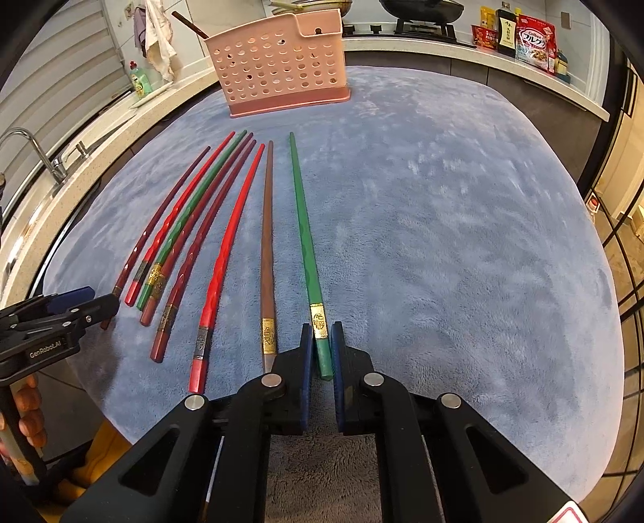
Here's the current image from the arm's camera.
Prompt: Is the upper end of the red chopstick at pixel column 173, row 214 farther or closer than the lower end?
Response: farther

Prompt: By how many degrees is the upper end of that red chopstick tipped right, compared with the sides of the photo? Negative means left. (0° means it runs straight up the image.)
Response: 32

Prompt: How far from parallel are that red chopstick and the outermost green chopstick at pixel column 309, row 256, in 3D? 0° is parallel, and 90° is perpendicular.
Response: 18°

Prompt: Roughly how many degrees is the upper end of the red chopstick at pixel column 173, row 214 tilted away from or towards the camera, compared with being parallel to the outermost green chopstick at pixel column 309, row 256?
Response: 14° towards the camera

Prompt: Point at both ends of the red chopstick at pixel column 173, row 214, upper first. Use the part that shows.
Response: column 234, row 132 and column 127, row 305

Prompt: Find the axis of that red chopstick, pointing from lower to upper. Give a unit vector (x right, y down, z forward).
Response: (0.16, -0.83, 0.53)

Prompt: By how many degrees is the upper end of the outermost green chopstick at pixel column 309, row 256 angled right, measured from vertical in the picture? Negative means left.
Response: -9

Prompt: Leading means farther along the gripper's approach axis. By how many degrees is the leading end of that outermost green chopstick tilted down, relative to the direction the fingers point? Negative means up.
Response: -42

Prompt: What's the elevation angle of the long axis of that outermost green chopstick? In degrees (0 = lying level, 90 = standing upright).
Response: 0°

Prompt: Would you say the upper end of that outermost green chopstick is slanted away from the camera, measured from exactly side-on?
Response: yep

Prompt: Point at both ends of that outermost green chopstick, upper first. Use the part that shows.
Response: column 291, row 132 and column 328, row 379

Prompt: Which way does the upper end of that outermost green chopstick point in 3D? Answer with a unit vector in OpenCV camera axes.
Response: (-0.15, -0.81, 0.57)

